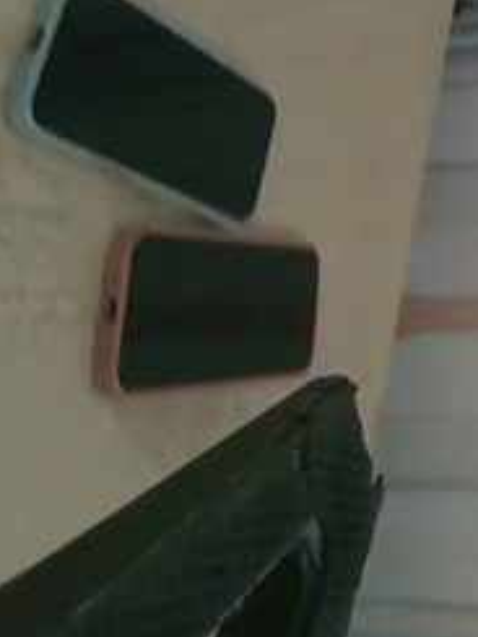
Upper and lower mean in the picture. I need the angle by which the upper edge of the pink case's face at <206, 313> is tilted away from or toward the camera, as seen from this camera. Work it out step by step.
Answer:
Normal (right, down, forward): [0.81, 0.04, -0.59]
Result: 4 degrees toward.
